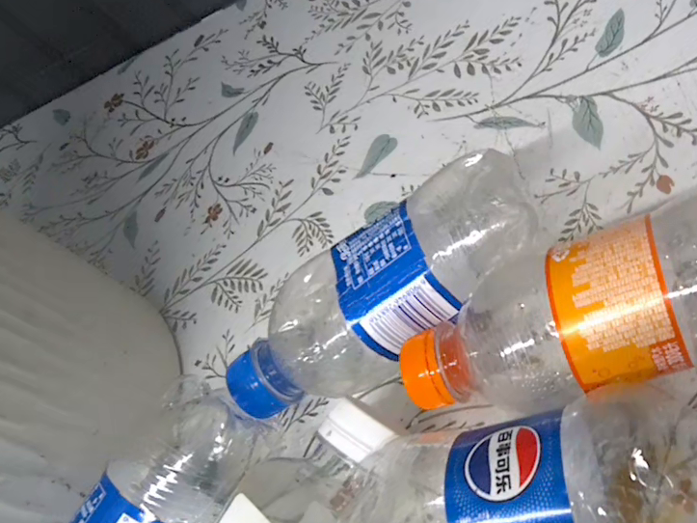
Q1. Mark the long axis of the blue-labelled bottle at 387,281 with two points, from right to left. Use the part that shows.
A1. 520,170 and 240,405

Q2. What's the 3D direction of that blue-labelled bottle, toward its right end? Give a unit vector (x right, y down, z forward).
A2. x=0.71, y=-0.61, z=-0.37

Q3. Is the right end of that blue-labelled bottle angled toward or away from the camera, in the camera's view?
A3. Toward

